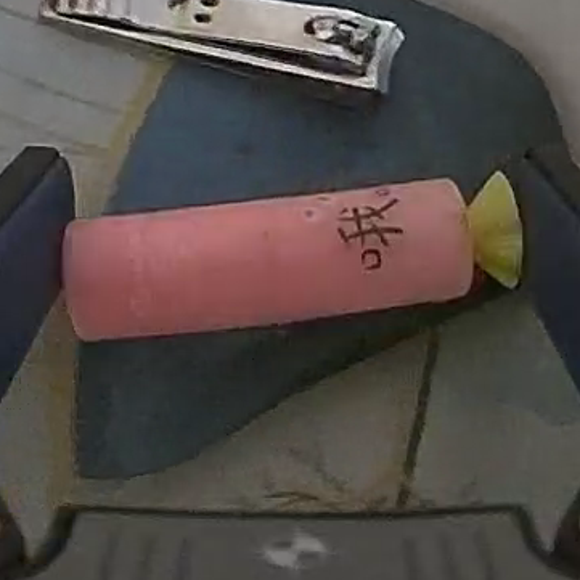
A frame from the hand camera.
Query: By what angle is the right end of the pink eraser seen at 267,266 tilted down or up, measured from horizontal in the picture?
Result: 6 degrees up
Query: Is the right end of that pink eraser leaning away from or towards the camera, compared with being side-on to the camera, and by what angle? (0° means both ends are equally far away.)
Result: 2 degrees away
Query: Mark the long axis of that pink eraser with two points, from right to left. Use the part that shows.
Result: 472,239 and 61,285
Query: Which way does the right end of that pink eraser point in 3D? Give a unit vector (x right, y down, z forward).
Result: [0.99, -0.12, 0.05]
